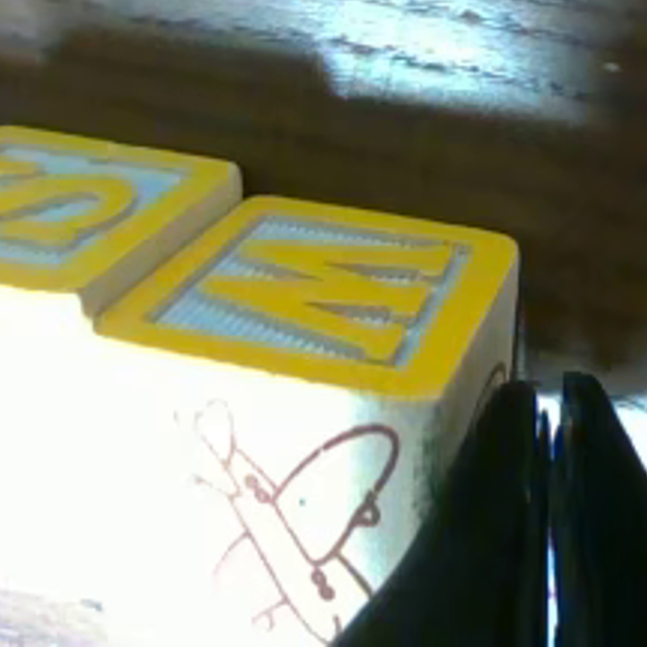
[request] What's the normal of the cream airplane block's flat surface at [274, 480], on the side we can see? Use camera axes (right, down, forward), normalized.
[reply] (-0.37, 0.47, -0.80)
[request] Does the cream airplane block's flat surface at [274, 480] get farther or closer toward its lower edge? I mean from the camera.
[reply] farther
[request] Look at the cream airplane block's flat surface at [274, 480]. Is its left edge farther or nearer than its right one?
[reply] farther
